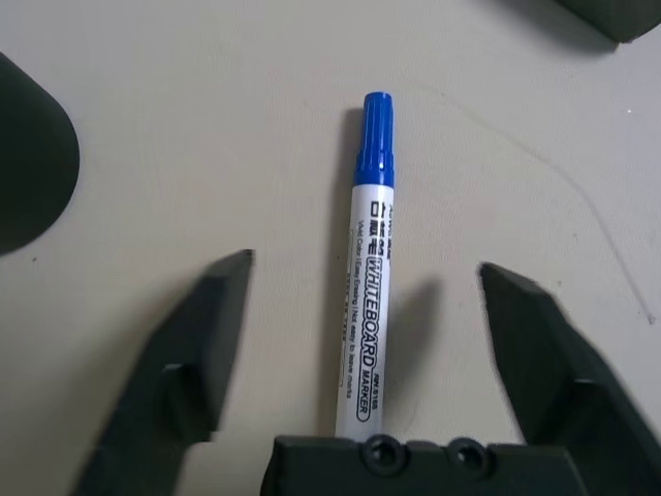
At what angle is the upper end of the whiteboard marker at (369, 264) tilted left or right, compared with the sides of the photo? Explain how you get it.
Ends: upper (379, 92); lower (358, 440)
Result: right by 4°
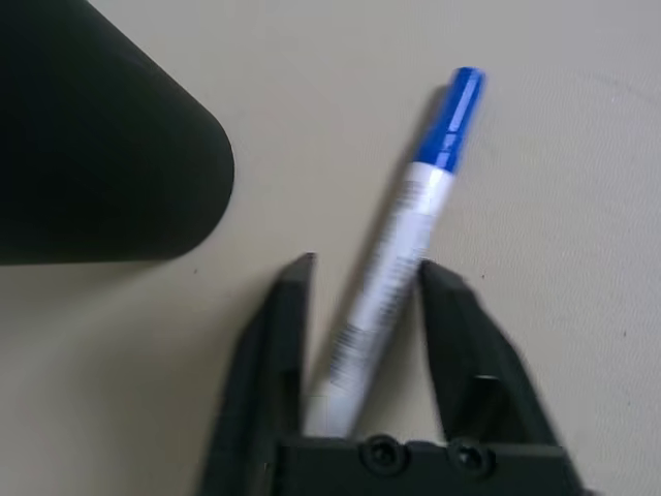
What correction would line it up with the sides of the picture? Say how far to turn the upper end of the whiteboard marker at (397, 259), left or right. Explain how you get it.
Ends: upper (476, 69); lower (320, 441)
Result: turn it left by 23°
